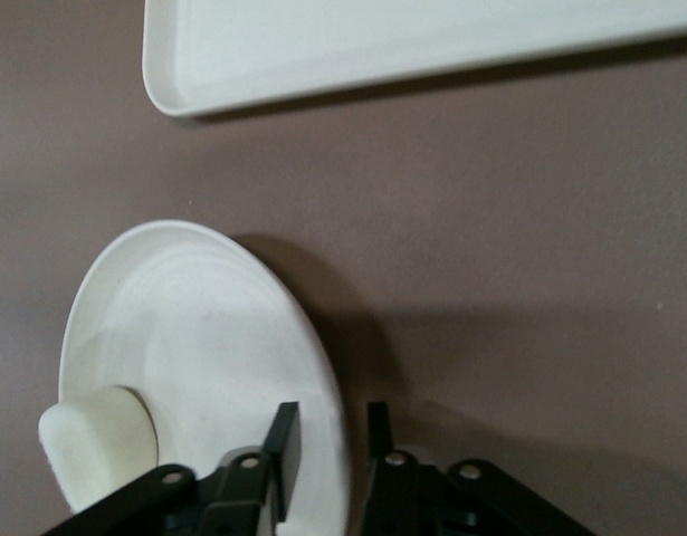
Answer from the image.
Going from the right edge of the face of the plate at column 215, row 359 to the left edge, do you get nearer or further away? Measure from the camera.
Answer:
Further away.
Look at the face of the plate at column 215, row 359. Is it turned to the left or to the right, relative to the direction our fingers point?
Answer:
Left.
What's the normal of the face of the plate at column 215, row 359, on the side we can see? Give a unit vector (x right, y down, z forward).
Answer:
[-0.52, 0.04, -0.85]
